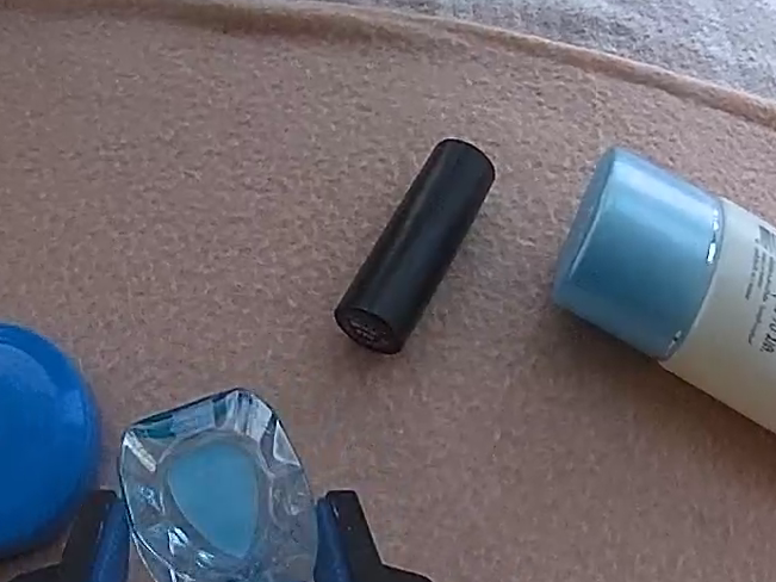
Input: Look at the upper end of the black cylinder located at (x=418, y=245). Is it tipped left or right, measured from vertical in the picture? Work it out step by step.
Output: Ends: upper (x=473, y=145); lower (x=360, y=344)
Result: Right.
